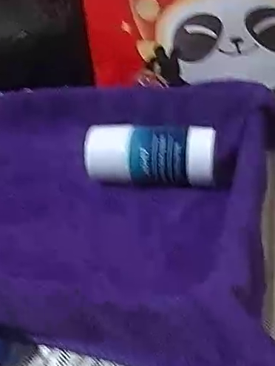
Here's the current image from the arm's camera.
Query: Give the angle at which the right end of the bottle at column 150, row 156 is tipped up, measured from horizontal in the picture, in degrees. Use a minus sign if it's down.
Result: -2
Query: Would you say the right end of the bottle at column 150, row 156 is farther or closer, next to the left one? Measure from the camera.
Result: Closer
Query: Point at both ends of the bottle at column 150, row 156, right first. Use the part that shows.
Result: column 215, row 160 and column 84, row 156
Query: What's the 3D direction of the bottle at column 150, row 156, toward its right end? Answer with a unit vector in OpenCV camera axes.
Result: x=0.97, y=0.04, z=-0.22
